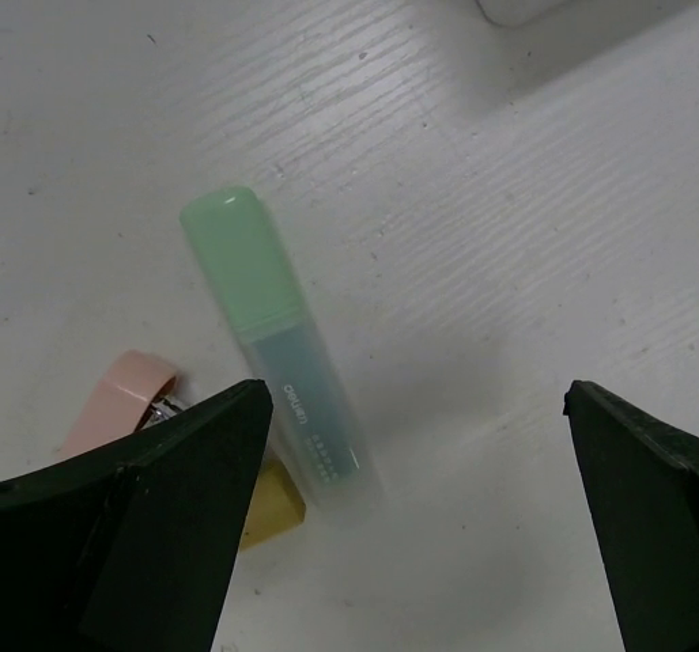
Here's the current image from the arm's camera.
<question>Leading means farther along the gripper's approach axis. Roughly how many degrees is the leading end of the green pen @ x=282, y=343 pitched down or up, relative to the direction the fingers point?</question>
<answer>47° up</answer>
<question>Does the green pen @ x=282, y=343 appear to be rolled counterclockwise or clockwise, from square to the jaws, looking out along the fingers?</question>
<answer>Counterclockwise</answer>
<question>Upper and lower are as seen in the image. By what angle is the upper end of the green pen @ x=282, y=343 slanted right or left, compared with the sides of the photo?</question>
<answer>23° left</answer>
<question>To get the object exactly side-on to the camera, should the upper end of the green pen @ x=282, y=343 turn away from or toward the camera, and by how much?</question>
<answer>Turn it 2° away from the camera</answer>
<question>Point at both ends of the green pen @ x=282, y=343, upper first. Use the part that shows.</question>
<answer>x=217, y=191 and x=344, y=488</answer>
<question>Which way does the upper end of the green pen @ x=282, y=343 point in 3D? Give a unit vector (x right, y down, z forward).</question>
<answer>[-0.37, -0.93, -0.05]</answer>
